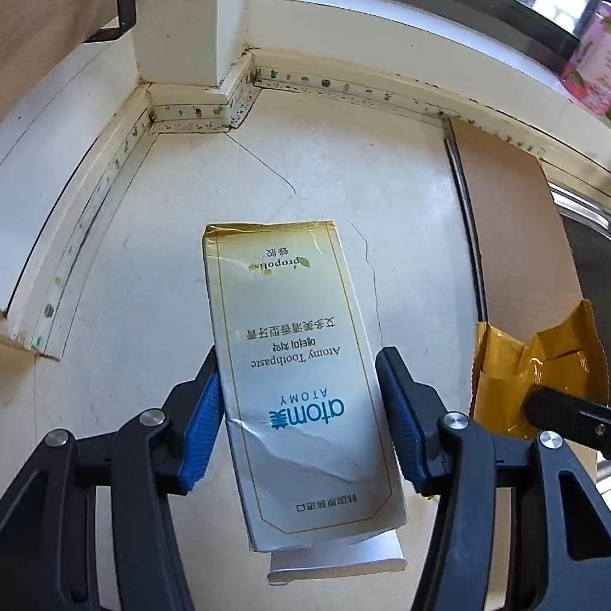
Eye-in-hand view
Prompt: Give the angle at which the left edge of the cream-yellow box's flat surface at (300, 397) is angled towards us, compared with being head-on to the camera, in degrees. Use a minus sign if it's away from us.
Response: 5

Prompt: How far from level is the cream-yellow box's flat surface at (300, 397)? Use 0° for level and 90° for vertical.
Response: 6°

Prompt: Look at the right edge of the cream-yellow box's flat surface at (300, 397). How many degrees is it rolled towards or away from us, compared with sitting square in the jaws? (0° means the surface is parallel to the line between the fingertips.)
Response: 4° away

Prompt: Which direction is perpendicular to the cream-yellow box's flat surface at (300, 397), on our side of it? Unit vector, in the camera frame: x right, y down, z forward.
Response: [0.09, -0.30, -0.95]

